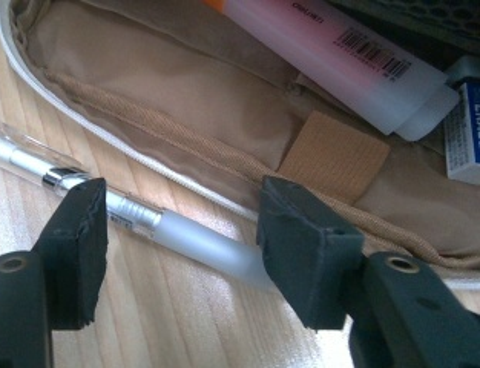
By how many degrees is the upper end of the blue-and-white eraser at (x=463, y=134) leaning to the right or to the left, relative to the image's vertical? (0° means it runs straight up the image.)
to the right by 3 degrees
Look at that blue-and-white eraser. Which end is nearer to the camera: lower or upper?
the lower end
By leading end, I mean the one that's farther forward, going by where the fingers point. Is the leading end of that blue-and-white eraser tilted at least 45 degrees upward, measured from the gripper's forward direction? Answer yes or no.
yes
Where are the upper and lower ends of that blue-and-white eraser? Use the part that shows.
(x=466, y=81) and (x=461, y=184)
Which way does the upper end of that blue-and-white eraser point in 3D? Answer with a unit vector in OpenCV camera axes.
[0.14, -0.97, 0.20]
